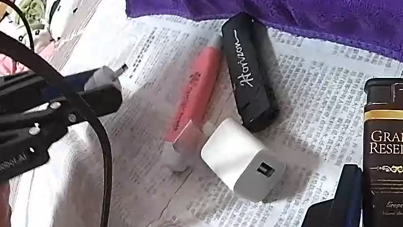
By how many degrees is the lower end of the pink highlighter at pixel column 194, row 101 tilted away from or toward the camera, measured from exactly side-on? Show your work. Ends: lower column 175, row 171; upper column 218, row 33
Axis, upper to lower (right, down, forward): x=-0.29, y=0.91, z=-0.31
Result: 20° toward the camera.
